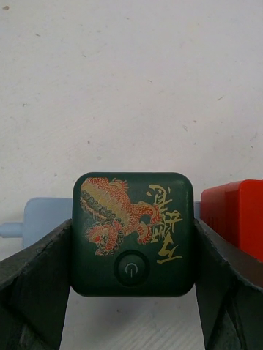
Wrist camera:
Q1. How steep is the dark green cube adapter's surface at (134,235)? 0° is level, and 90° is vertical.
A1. 14°

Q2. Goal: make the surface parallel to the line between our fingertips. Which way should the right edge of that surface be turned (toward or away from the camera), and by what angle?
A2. 0°

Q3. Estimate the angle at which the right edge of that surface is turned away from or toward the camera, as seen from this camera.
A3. Toward by 2°

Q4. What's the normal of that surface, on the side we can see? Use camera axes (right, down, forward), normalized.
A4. x=-0.05, y=-0.24, z=-0.97

